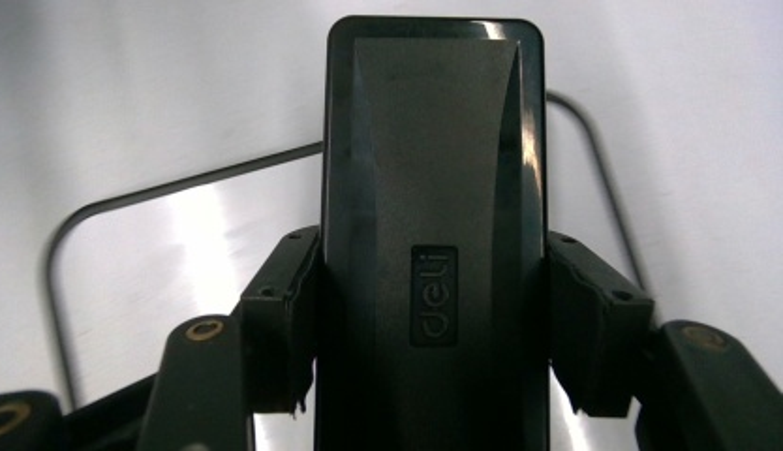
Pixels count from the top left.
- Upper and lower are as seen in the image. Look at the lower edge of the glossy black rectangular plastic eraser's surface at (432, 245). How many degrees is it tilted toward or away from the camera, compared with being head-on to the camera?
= 2° toward the camera
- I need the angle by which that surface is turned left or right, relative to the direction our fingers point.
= 2° left
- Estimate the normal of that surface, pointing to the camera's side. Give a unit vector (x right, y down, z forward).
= x=-0.01, y=-0.09, z=-1.00
